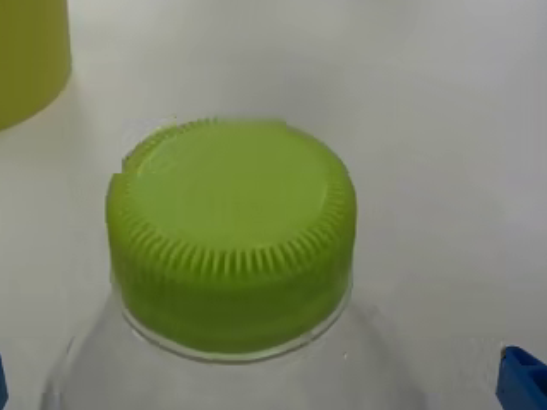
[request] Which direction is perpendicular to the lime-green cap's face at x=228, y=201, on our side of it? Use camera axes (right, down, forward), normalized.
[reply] x=0.04, y=-0.69, z=-0.73
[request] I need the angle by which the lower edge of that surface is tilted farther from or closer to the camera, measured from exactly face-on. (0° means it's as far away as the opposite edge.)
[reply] 44 degrees closer
